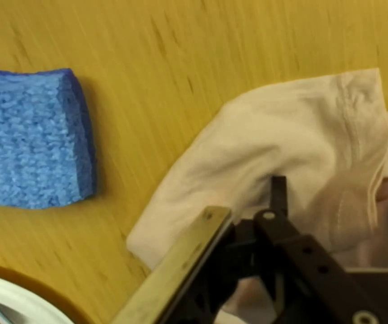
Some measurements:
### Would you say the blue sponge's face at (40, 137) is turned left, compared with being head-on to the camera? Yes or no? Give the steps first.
Normal (right, down, forward): (-0.20, 0.43, -0.88)
Result: yes

